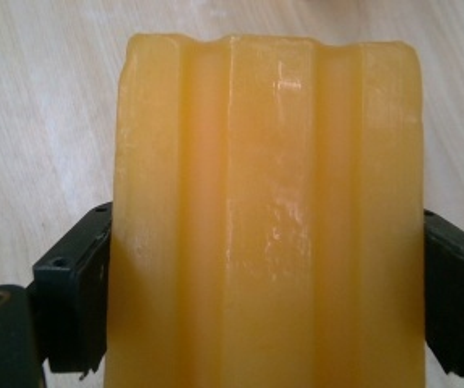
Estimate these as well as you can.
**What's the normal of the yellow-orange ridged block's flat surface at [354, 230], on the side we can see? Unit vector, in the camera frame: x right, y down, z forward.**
(0.01, -0.07, -1.00)

